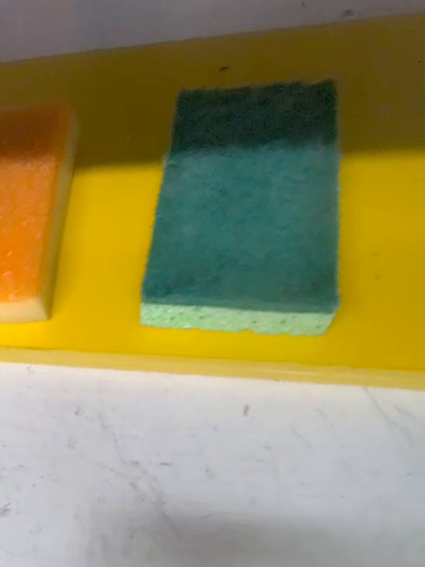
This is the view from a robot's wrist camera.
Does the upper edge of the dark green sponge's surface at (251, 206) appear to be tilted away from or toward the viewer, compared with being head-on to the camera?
Away

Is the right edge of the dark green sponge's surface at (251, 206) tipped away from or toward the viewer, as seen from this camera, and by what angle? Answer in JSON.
{"direction": "away", "degrees": 4}

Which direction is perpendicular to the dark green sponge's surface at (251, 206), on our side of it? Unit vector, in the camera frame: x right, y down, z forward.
x=0.01, y=-0.64, z=-0.77

